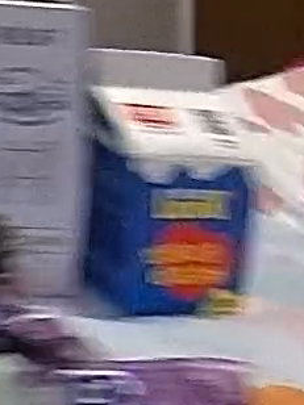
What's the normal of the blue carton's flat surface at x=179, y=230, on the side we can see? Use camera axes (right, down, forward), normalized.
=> x=0.53, y=0.32, z=-0.79
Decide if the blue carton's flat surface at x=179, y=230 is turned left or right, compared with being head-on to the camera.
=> Right
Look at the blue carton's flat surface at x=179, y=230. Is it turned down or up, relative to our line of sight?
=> Down
